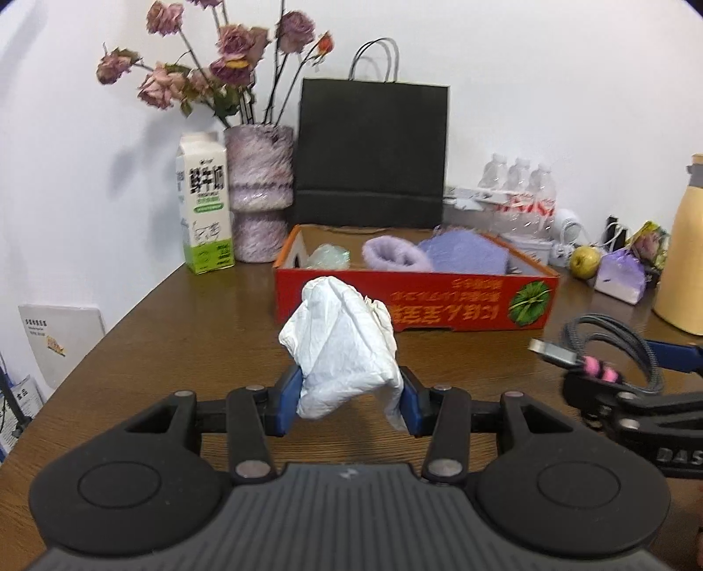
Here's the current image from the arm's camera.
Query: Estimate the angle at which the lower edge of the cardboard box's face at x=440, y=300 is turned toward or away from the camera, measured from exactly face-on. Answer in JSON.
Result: {"direction": "away", "degrees": 28}
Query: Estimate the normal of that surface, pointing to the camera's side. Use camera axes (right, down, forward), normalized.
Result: (0.06, 0.41, -0.91)
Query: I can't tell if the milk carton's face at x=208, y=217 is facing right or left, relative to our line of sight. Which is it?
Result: Right
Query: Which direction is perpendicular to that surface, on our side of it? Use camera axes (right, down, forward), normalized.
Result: (0.66, 0.28, -0.70)
